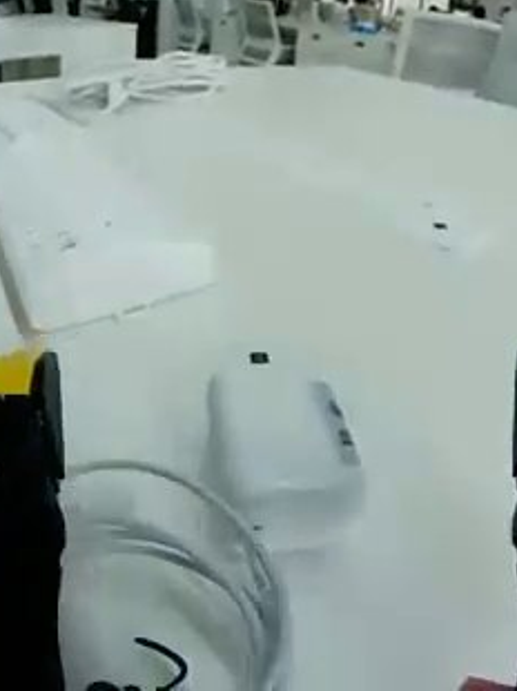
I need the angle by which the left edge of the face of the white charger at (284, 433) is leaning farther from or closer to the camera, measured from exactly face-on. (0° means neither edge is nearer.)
Closer by 6°.
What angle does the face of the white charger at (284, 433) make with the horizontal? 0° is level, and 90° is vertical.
2°.
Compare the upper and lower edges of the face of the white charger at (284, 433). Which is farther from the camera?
Upper.
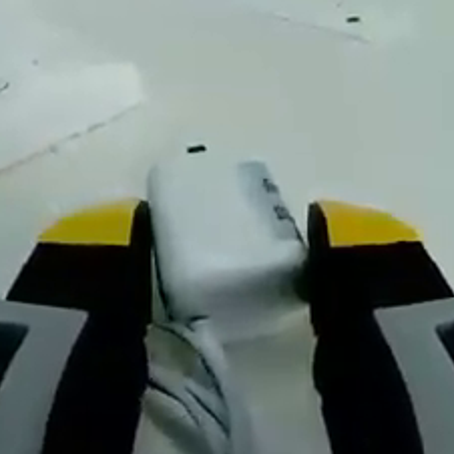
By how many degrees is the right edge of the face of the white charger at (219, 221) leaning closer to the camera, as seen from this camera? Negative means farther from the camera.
2
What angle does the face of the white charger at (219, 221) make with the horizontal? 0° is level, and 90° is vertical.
5°.
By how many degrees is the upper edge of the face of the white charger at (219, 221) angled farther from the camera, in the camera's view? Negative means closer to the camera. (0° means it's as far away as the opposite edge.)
43
